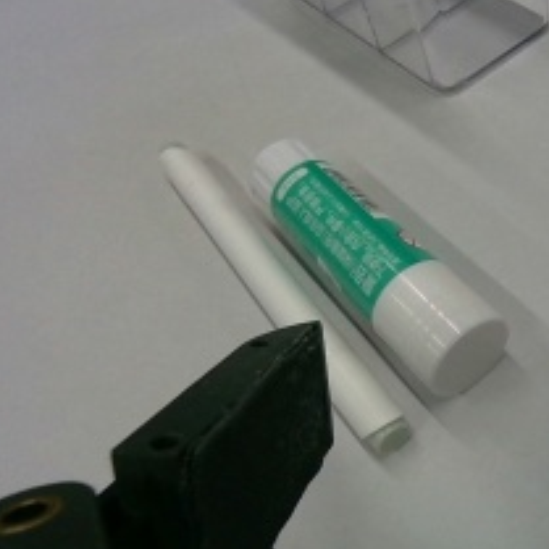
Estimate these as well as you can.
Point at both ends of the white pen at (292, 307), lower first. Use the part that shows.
(402, 446) and (167, 147)
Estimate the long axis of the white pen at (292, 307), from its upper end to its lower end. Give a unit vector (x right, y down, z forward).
[0.42, 0.57, -0.71]
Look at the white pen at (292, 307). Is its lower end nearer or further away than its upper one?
nearer
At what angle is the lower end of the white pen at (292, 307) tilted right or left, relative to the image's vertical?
38 deg right
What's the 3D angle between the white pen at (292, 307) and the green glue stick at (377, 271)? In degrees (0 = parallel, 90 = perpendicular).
3 deg
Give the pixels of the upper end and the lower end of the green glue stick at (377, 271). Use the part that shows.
(260, 153) and (481, 377)
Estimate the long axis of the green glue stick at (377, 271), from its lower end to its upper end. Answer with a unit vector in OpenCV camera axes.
[-0.45, -0.57, 0.68]
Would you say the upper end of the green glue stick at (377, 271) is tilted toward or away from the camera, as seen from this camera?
away from the camera
